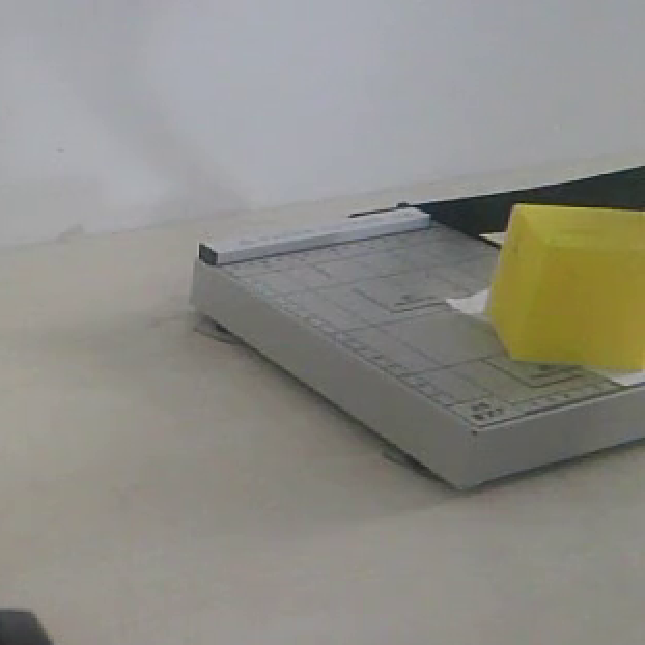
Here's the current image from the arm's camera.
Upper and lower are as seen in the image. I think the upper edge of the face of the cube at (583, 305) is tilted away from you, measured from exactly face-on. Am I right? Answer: No.
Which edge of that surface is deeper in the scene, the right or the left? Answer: The right edge.
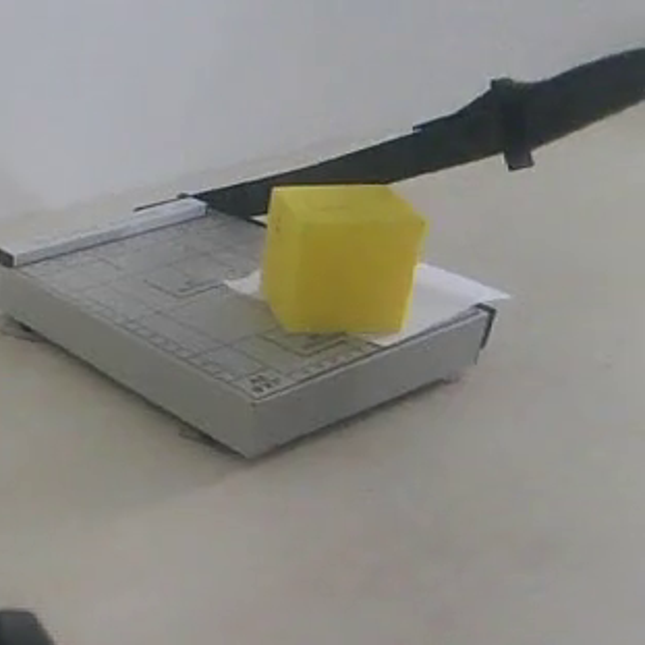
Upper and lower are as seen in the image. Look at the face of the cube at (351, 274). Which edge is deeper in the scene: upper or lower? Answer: The lower edge.
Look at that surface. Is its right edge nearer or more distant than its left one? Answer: More distant.
